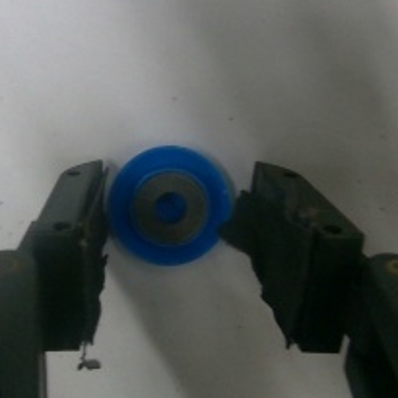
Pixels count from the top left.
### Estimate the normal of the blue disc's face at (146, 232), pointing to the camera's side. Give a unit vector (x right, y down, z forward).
x=0.16, y=0.18, z=-0.97

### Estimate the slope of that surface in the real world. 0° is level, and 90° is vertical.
1°

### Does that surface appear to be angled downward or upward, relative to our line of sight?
downward

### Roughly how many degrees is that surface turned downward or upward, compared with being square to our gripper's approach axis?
upward by 11°

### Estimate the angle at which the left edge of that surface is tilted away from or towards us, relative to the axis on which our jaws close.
0°

